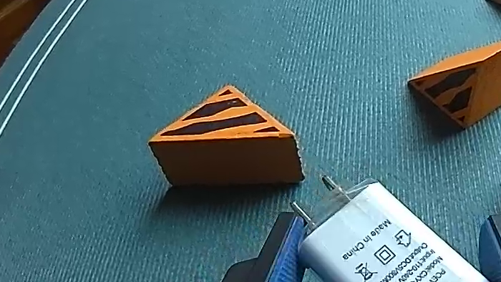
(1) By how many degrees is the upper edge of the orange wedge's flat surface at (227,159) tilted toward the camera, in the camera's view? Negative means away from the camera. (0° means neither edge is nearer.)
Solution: 52
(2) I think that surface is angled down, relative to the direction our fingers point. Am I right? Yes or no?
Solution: yes
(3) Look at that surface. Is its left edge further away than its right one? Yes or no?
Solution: yes
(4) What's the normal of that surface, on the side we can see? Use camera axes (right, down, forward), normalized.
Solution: [-0.14, 0.75, -0.65]
